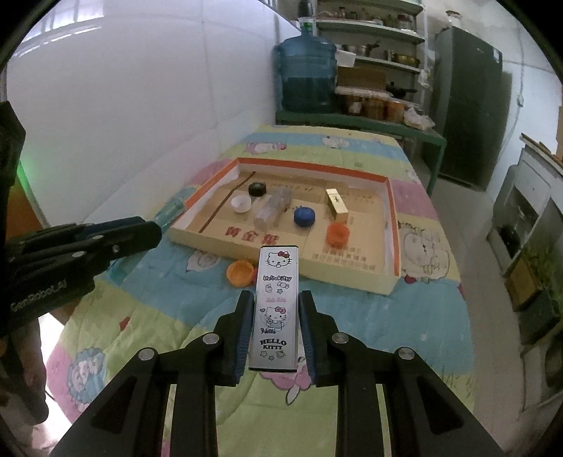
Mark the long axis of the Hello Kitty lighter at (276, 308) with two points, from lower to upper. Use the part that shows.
(272, 371) and (279, 245)

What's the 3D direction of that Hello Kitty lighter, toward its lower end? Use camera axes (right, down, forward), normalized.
x=-0.04, y=0.77, z=-0.64

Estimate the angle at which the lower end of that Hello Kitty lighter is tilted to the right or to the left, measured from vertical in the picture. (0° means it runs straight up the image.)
To the left by 3 degrees

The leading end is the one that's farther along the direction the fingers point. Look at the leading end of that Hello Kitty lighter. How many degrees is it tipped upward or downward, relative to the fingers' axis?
Upward by 38 degrees

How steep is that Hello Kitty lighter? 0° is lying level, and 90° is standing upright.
9 degrees

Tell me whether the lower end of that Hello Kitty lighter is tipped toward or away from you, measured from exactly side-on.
Toward me

